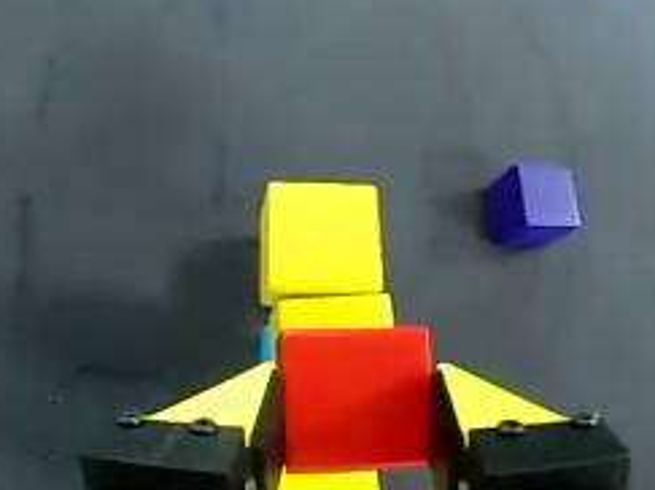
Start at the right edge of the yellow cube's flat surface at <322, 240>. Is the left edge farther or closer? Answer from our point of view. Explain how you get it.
Normal (right, down, forward): [0.21, -0.25, -0.95]
Result: closer

